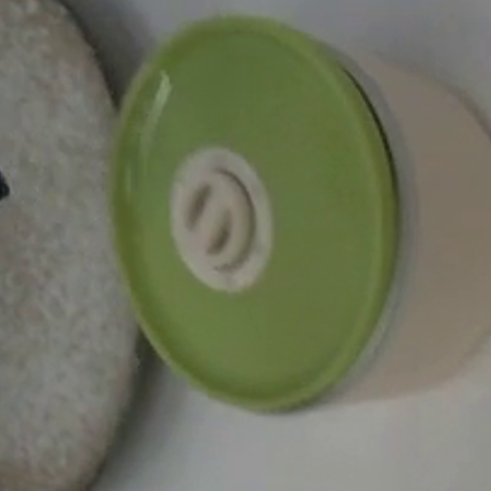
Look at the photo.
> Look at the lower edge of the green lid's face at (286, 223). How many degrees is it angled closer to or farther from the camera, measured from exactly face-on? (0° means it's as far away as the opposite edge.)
1° farther
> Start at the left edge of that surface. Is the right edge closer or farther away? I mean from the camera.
closer
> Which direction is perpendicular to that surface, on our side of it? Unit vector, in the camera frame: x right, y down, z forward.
[-0.74, 0.03, -0.67]
